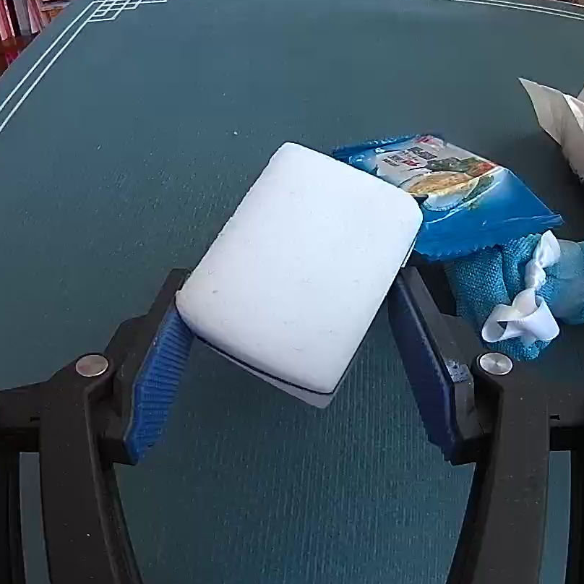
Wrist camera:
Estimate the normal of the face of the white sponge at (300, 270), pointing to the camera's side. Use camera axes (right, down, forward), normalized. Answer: [0.07, -0.34, -0.94]
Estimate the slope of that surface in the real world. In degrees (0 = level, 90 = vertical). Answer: 11°
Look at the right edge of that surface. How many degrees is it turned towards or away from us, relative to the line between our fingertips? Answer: Away by 4°
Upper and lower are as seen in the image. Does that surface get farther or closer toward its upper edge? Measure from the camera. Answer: Farther
